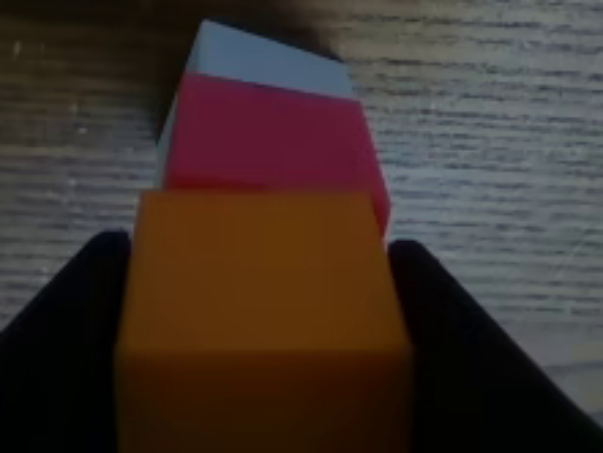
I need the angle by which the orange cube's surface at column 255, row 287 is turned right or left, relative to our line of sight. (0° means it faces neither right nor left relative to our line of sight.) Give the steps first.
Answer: Normal (right, down, forward): x=0.06, y=-0.79, z=-0.62
Result: Right by 3 degrees
